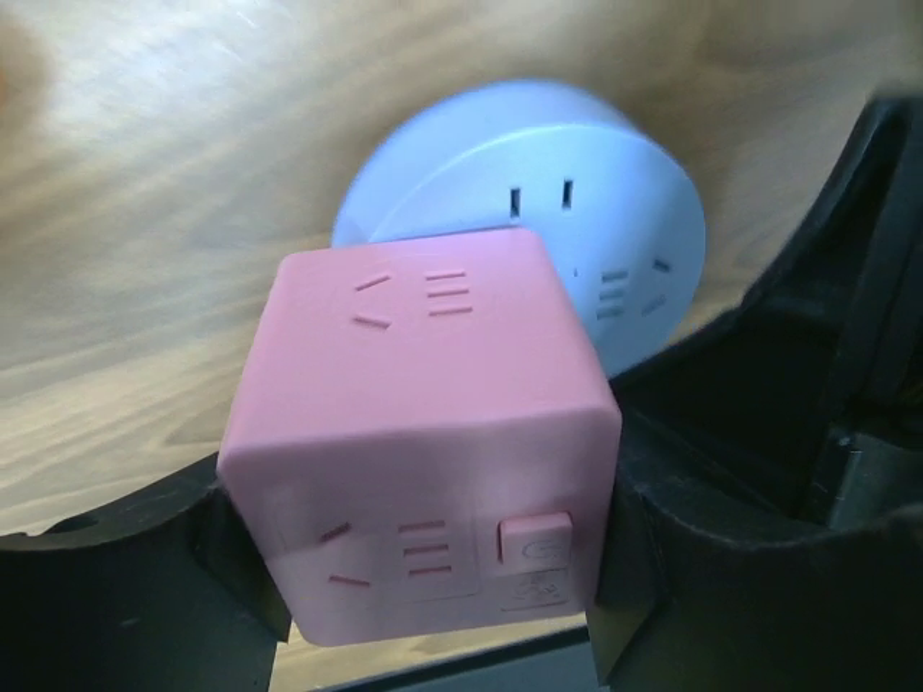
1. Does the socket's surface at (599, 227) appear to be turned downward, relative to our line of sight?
yep
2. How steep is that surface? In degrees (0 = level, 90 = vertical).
5 degrees
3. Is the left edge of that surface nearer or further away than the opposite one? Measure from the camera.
nearer
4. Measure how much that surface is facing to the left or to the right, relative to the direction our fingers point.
right by 9 degrees
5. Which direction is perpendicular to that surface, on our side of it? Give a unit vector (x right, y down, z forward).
x=0.15, y=0.52, z=-0.84
